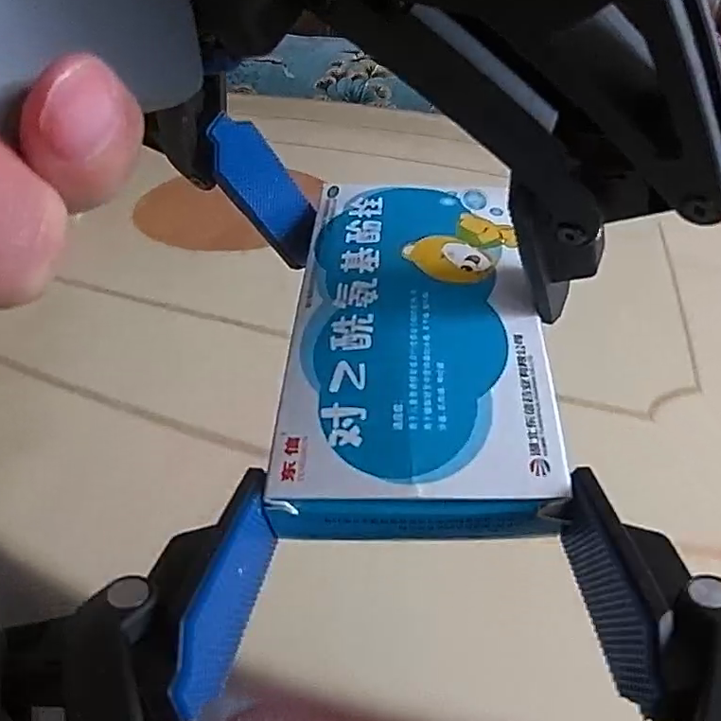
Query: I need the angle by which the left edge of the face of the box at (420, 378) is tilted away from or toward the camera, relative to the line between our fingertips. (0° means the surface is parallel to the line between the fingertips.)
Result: Toward by 1°.
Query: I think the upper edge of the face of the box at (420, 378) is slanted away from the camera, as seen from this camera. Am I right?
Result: Yes.
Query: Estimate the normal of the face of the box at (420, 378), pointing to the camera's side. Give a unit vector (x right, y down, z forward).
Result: (-0.06, -0.64, -0.77)
